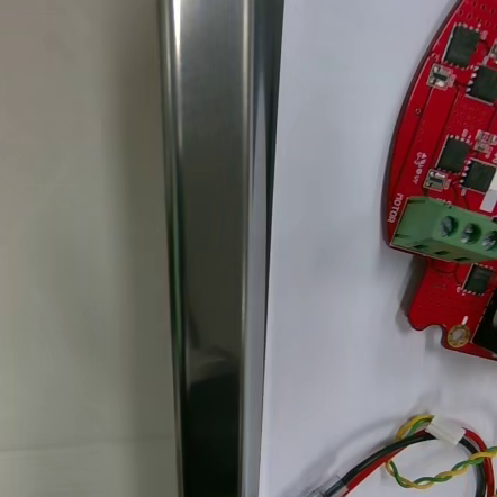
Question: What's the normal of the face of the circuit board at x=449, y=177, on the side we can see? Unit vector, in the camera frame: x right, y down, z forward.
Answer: x=0.14, y=0.13, z=-0.98

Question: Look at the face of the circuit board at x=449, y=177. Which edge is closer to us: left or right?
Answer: left

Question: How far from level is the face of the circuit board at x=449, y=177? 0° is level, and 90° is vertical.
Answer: 2°

